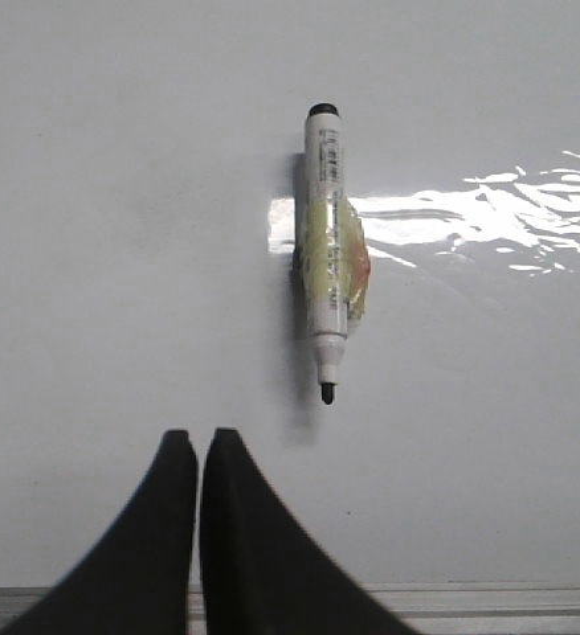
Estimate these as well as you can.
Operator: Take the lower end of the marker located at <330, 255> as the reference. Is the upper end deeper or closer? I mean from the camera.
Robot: deeper
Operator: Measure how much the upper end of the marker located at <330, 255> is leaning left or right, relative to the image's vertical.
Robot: 2 deg left
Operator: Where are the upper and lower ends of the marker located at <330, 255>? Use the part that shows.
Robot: <324, 103> and <336, 404>
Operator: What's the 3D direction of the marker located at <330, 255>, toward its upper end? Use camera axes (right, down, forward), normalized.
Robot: x=-0.01, y=-0.96, z=0.29
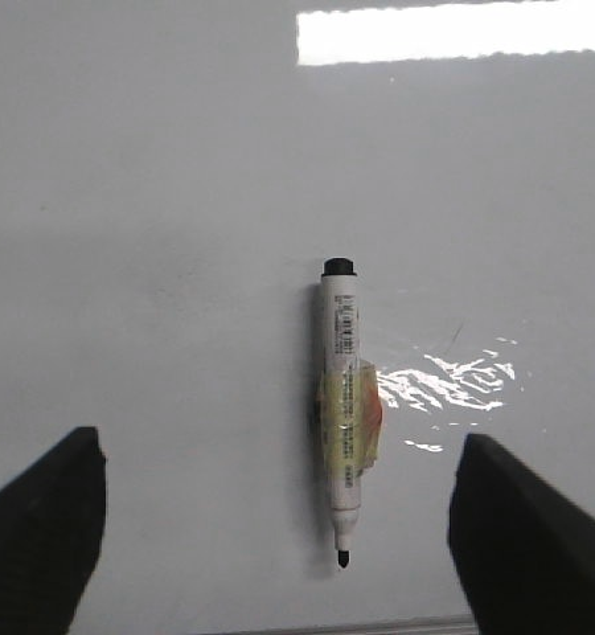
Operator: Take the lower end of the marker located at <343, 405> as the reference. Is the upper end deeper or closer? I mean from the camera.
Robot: closer
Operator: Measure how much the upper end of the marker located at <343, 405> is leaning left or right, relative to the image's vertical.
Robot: 1 deg left
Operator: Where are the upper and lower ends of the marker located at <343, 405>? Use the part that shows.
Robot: <339, 258> and <347, 566>
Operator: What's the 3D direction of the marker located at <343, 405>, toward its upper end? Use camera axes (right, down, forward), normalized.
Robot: x=-0.02, y=-1.00, z=-0.08
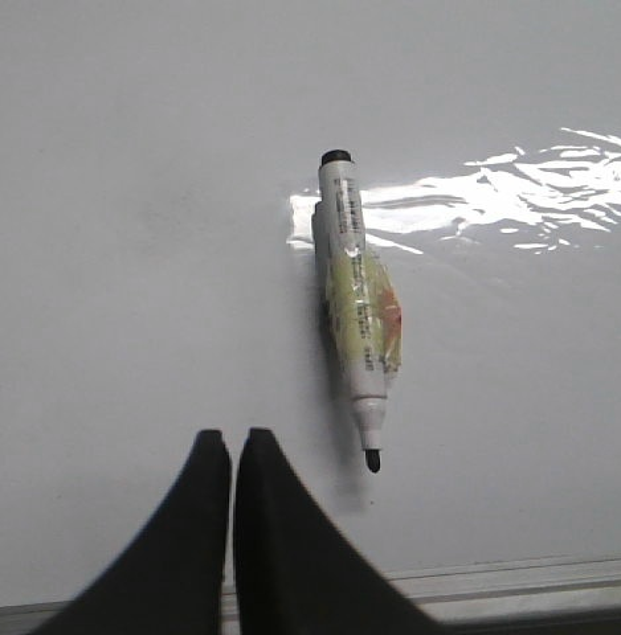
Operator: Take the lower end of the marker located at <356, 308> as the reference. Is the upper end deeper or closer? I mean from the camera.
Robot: deeper
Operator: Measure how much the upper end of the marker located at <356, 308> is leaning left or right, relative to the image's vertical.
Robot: 9 deg left
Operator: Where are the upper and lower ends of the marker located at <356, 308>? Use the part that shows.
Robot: <330, 151> and <383, 470>
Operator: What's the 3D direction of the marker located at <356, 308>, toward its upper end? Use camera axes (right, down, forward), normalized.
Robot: x=-0.13, y=-0.96, z=0.25
